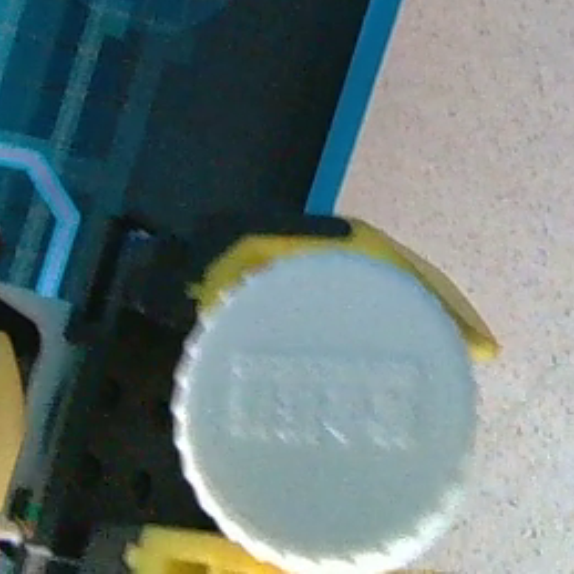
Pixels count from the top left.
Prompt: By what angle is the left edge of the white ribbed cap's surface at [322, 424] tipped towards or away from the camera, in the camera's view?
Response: 6° away

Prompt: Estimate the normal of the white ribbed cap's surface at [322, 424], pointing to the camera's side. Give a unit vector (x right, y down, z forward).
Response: x=-0.15, y=-0.22, z=-0.96

